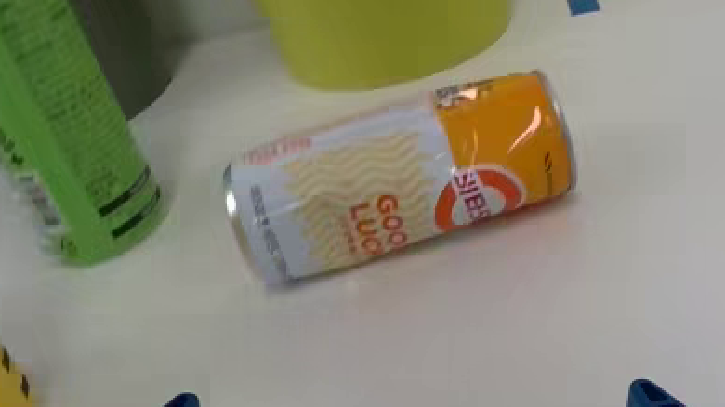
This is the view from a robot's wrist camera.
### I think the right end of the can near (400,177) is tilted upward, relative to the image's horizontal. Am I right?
yes

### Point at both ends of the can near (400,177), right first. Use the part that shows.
(565,122) and (234,233)

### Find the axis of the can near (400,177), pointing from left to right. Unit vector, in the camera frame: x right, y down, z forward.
x=0.95, y=-0.32, z=-0.01

